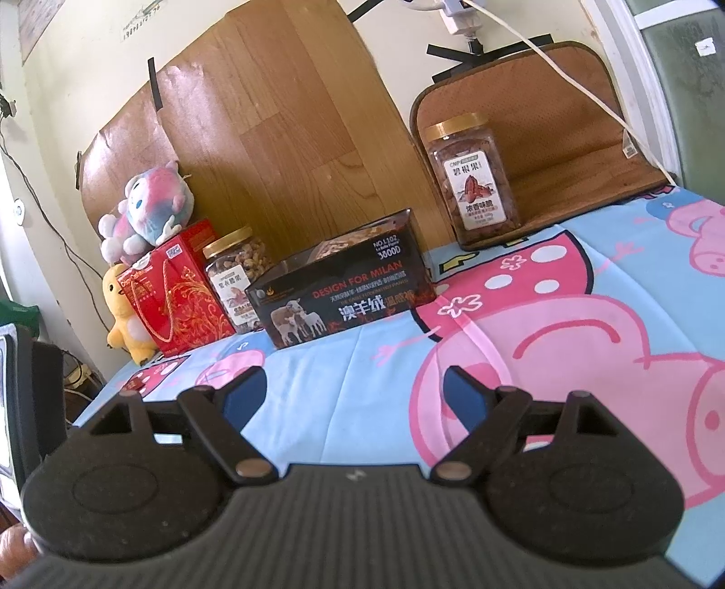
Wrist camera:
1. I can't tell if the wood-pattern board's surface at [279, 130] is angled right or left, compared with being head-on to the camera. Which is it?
Left
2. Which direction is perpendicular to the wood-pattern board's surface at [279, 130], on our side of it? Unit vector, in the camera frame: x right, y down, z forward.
[-0.15, 0.46, -0.88]
